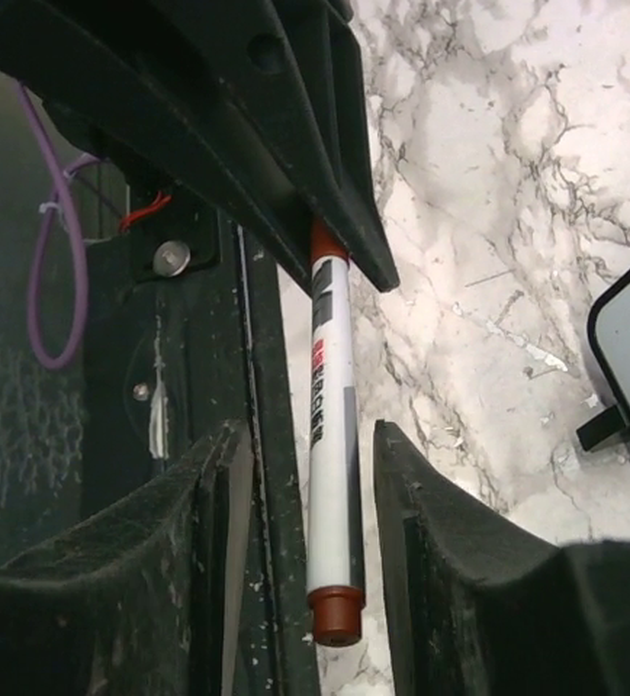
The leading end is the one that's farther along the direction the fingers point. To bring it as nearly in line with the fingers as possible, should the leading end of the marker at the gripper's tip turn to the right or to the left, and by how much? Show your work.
Ends: upper (328, 220); lower (340, 646)
Axis, lower to upper (right, down, forward): x=0.00, y=-0.74, z=0.67
Fingers: x=0.02, y=-0.76, z=0.65
Result: turn it 1° right
